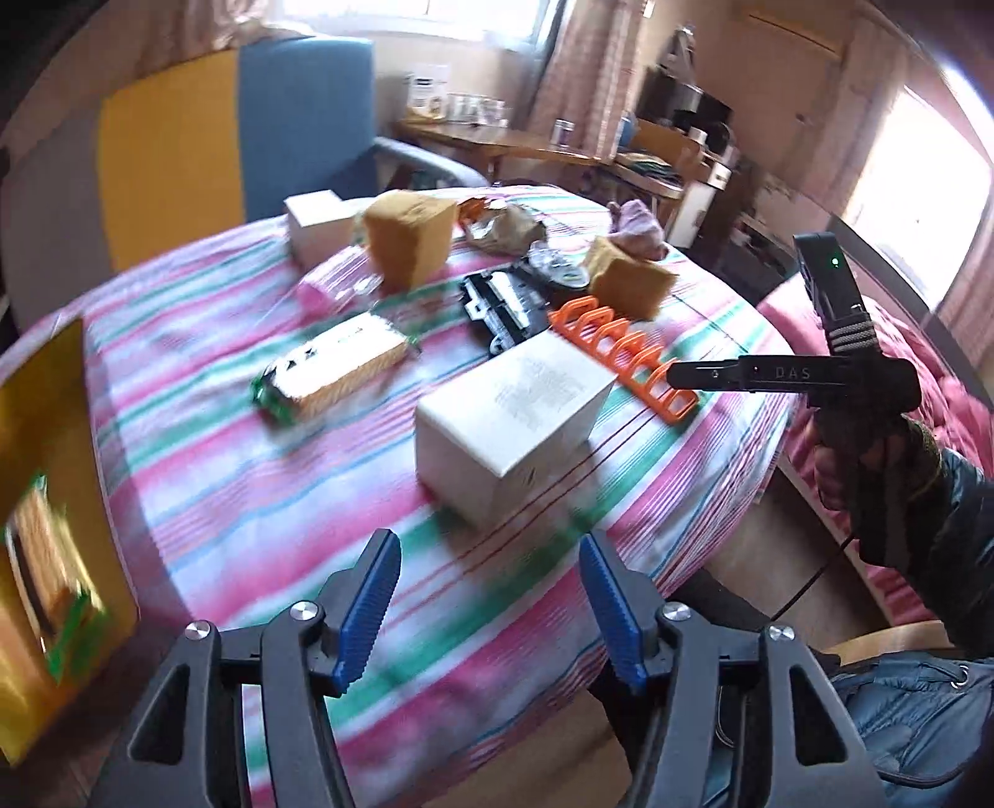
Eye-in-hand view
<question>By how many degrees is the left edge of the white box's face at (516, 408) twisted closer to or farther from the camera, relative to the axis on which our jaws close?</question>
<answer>Closer by 10°.</answer>
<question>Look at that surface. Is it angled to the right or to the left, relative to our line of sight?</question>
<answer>Right.</answer>
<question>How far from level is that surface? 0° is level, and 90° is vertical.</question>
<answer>1°.</answer>
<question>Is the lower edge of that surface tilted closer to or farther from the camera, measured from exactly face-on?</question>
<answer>Closer.</answer>
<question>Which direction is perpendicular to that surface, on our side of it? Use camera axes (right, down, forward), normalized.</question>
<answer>[0.20, -0.66, -0.72]</answer>
